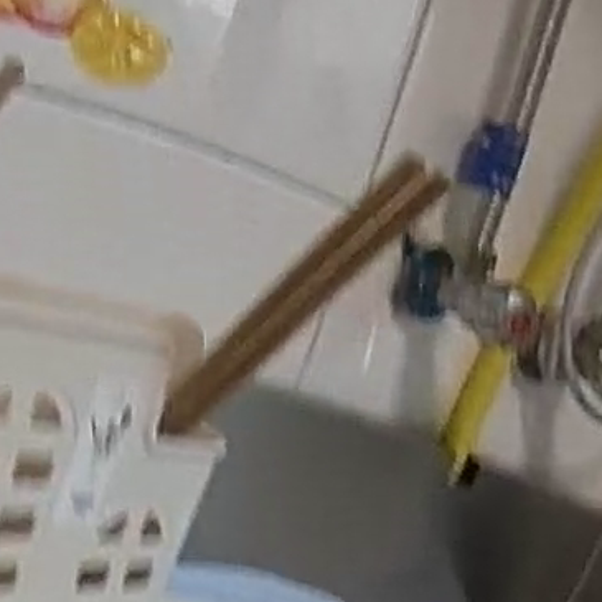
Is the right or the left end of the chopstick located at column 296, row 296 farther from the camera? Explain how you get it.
Ends: right column 432, row 167; left column 162, row 431
Axis, left to right (right, down, forward): [0.65, -0.66, -0.37]
Result: left
